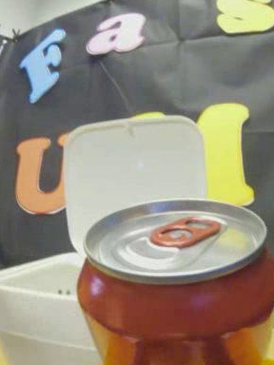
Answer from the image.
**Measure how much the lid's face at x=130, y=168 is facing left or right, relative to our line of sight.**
19° left

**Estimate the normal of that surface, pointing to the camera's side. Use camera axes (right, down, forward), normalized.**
(-0.31, 0.04, -0.95)

